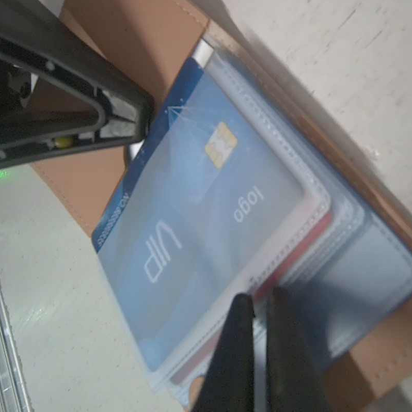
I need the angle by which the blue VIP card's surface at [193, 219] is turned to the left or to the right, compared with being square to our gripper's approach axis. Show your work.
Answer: Normal (right, down, forward): x=-0.62, y=0.19, z=-0.76
Fingers: x=0.06, y=-0.65, z=0.76
Result: 38 degrees left
